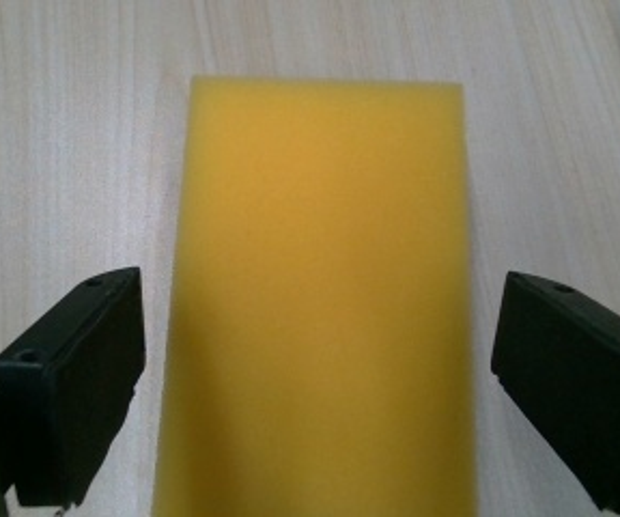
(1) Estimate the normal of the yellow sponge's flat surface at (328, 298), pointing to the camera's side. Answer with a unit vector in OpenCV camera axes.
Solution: x=0.06, y=-0.19, z=-0.98
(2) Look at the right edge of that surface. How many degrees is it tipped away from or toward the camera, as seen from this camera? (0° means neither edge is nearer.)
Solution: 6 degrees away from the camera
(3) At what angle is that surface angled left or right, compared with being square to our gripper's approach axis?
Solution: 2 degrees left
